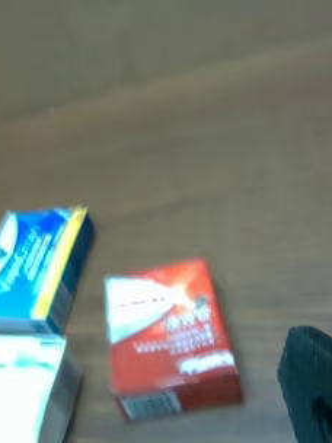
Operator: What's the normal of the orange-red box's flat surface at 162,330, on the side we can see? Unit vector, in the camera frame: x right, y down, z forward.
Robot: [-0.23, -0.71, -0.67]
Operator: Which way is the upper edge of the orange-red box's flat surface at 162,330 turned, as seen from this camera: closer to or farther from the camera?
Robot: farther from the camera
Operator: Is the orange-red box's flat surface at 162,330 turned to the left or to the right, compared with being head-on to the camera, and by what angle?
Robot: to the left by 16°
